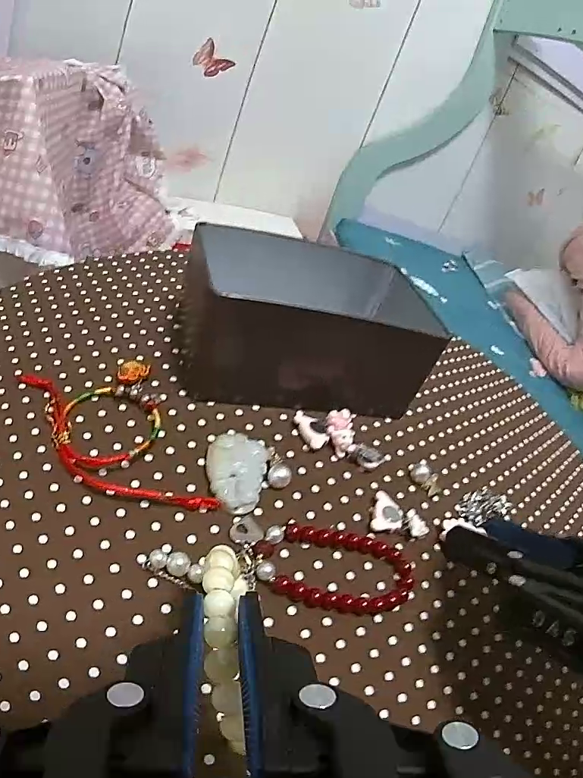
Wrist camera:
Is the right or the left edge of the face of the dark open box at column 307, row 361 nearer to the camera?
The left edge
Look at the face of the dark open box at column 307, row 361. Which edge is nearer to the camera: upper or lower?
The upper edge
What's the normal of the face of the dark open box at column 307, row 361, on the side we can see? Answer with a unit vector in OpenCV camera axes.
[0.22, 0.67, -0.71]
